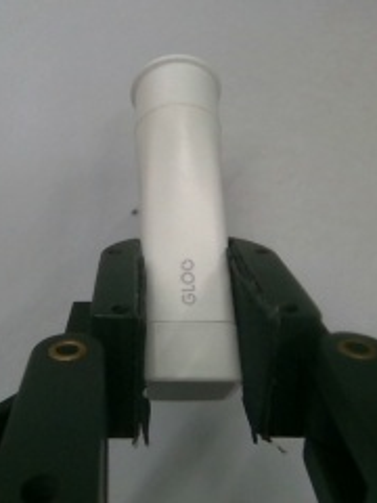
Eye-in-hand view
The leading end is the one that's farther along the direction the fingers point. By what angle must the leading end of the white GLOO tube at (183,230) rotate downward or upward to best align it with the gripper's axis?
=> Turn it downward by 52°.
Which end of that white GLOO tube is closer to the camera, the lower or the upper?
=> The lower end.
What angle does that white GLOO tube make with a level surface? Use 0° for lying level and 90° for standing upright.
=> 11°.
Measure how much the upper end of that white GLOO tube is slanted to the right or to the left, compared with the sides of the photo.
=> To the left by 4°.
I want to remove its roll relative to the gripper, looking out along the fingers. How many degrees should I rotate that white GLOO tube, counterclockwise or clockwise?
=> Turn it clockwise by 2°.
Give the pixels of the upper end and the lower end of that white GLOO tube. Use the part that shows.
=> (170,57) and (194,399)
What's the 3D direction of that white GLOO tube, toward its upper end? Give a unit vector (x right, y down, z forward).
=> [-0.07, -0.94, 0.34]
